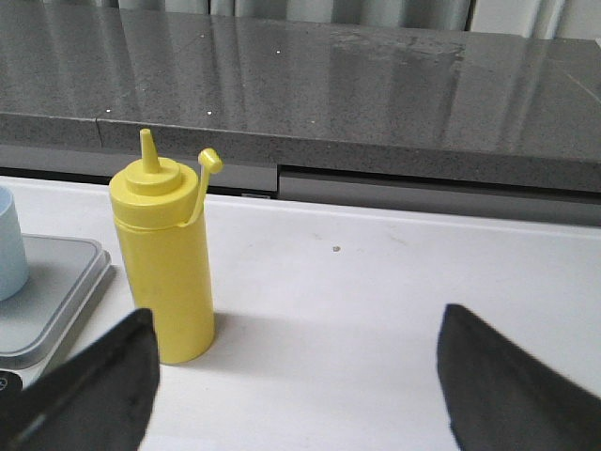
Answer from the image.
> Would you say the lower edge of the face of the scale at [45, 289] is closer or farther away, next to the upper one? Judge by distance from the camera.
closer
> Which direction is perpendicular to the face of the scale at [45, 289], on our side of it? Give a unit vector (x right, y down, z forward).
x=0.04, y=-0.80, z=-0.60
